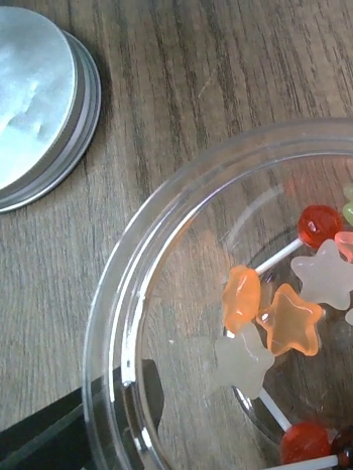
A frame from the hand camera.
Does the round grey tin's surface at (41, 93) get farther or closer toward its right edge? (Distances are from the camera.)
closer
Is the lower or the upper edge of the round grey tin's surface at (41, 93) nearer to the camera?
the lower edge
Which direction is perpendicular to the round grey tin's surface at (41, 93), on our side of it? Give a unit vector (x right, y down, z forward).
(-0.47, -0.20, -0.86)
